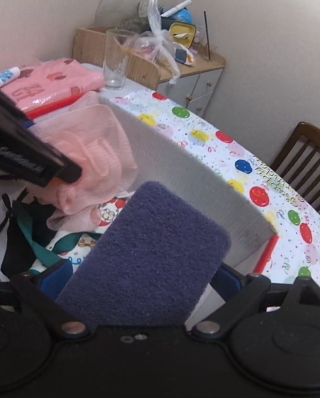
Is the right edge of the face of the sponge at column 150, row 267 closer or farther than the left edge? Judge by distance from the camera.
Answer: Farther.
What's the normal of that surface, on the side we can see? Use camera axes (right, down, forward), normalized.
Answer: (0.21, -0.34, -0.92)
